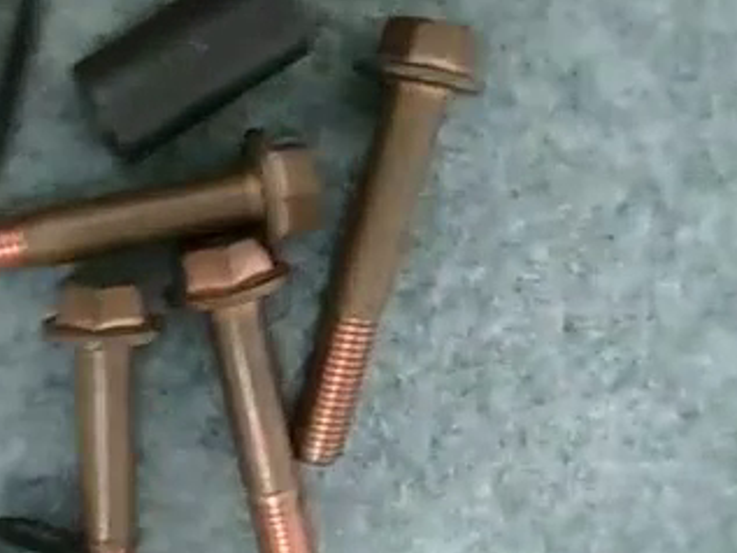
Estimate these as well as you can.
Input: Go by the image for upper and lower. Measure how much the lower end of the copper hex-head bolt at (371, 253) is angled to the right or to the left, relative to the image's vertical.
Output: 16° left
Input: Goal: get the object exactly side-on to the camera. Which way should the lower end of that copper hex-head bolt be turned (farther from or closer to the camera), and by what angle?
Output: Turn it 6° closer to the camera
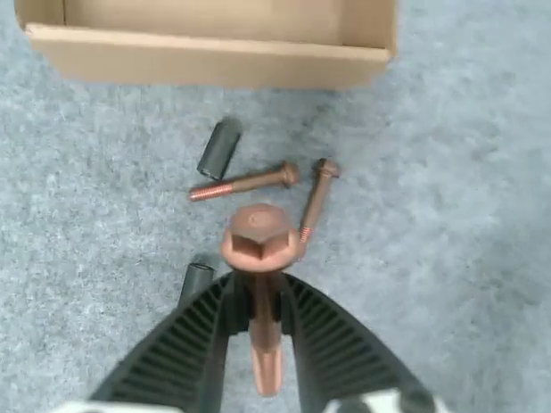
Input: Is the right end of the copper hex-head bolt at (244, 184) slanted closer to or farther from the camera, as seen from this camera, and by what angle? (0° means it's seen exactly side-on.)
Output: 6° farther
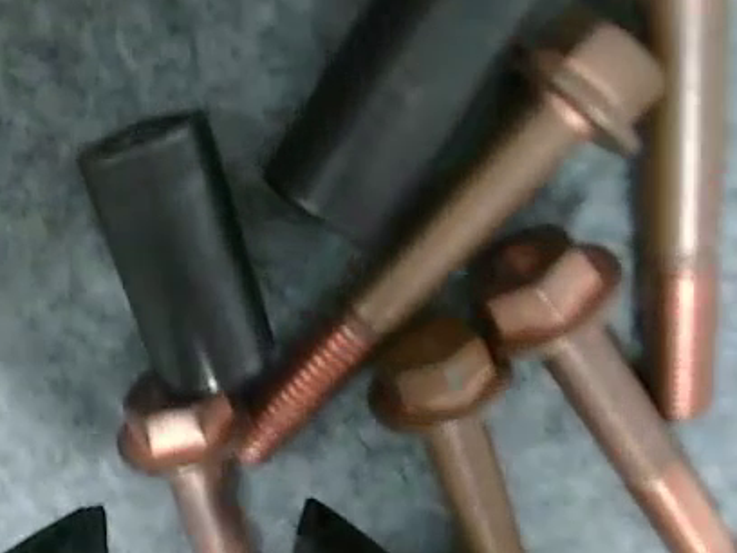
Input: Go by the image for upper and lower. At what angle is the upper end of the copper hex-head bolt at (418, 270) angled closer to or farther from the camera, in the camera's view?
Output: 8° closer
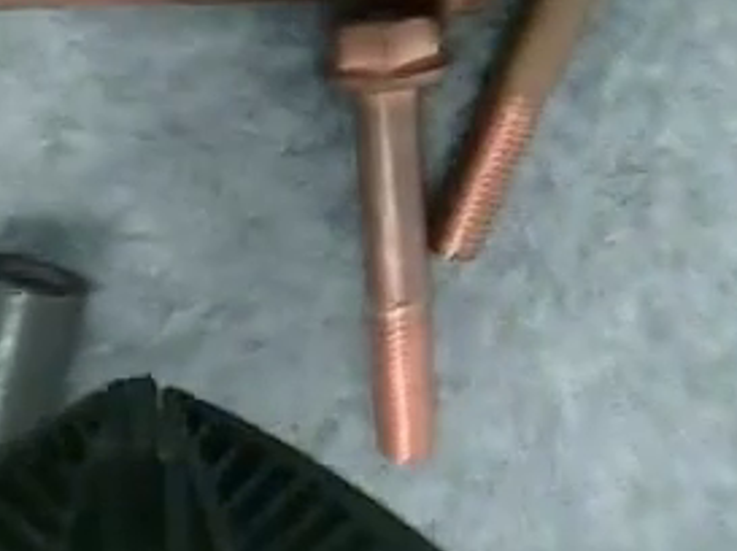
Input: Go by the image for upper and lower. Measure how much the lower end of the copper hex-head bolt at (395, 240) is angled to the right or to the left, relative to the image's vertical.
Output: 3° right
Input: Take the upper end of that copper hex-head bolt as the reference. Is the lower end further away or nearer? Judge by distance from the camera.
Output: Further away
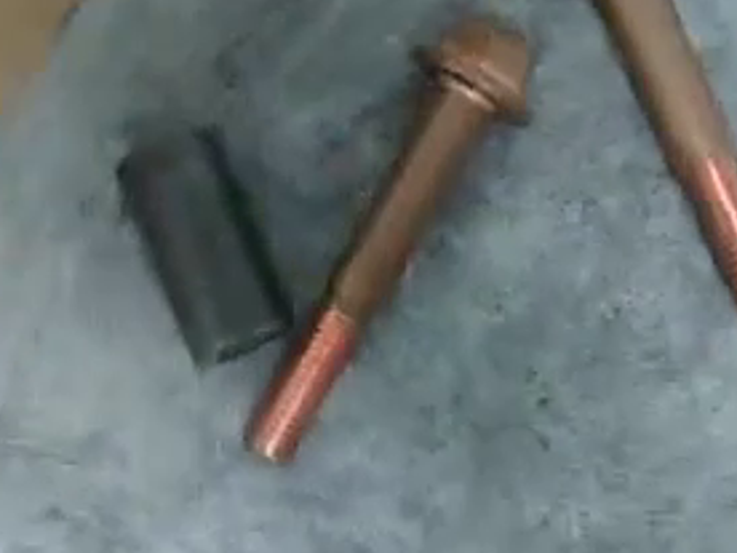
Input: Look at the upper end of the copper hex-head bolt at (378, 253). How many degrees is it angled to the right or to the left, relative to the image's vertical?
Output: 30° right
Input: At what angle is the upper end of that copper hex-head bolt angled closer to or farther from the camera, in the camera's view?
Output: 0°
